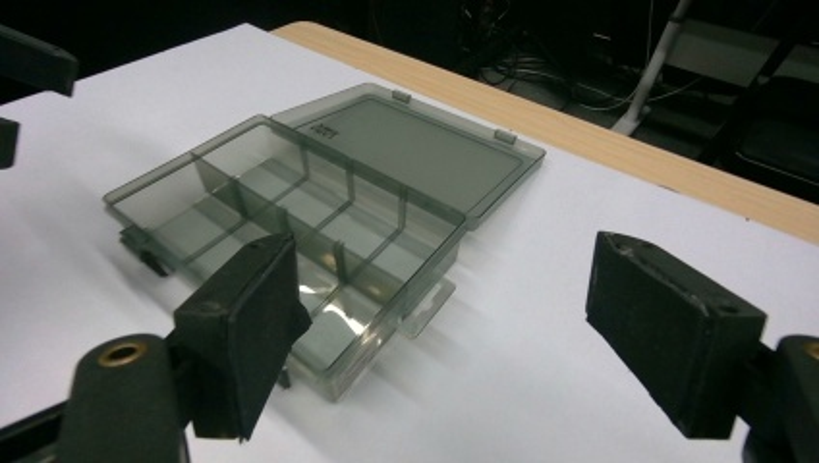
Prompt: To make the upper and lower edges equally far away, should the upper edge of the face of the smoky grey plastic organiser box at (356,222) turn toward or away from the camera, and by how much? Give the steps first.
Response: Normal (right, down, forward): [0.02, -0.67, -0.74]
Result: turn it 43° toward the camera

